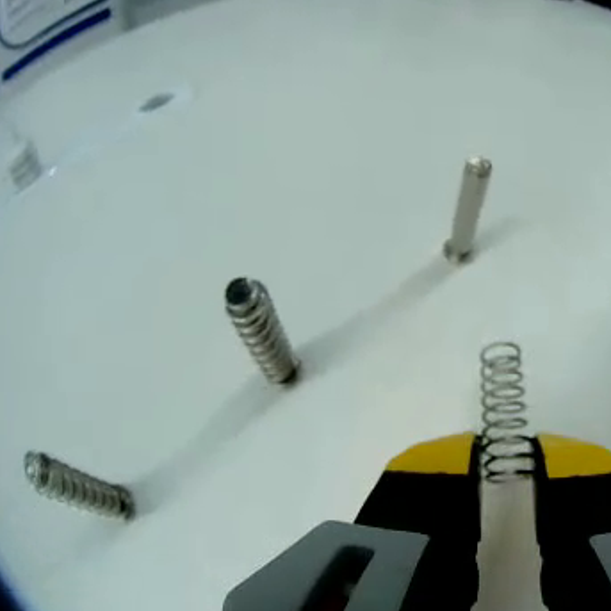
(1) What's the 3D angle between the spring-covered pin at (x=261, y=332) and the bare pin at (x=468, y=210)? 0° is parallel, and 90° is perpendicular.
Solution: 3 degrees.
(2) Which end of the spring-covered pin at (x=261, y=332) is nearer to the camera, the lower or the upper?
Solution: Upper.
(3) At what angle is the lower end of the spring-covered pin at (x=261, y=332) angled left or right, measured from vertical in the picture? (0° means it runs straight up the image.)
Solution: 27 degrees right.
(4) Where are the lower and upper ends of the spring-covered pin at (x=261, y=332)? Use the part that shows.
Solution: (x=289, y=384) and (x=236, y=278)
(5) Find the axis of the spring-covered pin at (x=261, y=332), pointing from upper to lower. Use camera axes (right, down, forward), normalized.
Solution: x=0.18, y=0.59, z=0.79
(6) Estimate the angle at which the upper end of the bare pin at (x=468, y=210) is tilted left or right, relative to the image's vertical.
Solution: 14 degrees right.
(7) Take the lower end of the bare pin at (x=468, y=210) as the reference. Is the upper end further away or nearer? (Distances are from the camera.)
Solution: Nearer.
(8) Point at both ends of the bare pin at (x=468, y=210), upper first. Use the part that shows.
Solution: (x=481, y=157) and (x=455, y=263)
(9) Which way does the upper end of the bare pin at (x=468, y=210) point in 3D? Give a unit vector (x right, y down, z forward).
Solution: x=-0.17, y=-0.55, z=-0.82
